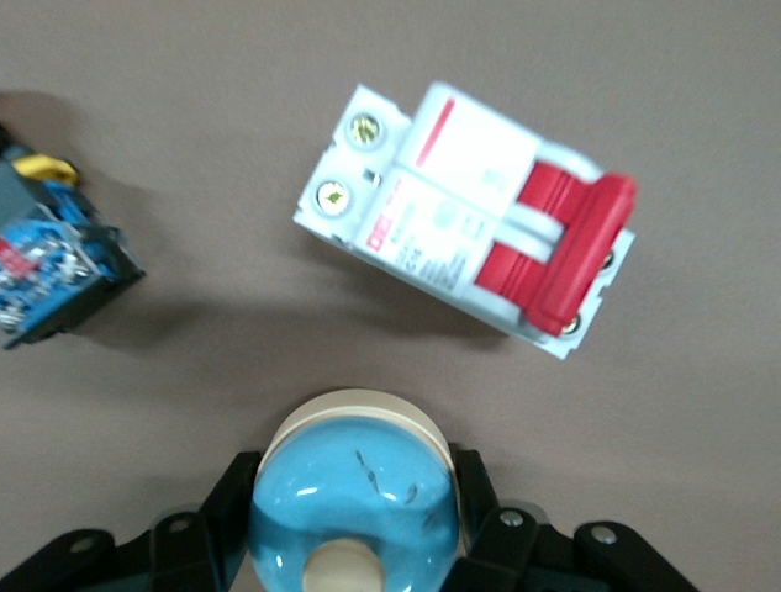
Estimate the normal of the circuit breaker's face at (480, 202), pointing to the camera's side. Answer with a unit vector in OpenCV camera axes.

(-0.09, -0.03, -1.00)

